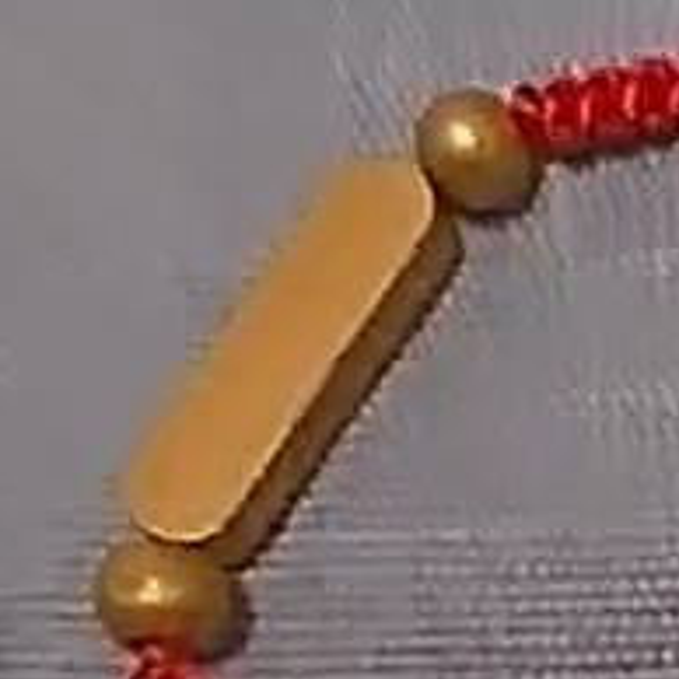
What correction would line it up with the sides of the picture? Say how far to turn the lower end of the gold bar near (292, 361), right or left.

turn it right by 35 degrees

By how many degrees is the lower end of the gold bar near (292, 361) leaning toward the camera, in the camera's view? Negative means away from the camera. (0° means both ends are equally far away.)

7

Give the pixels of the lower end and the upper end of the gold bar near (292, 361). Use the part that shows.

(162, 550) and (423, 171)

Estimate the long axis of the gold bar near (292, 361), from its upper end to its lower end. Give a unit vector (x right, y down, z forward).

[-0.56, 0.82, -0.14]

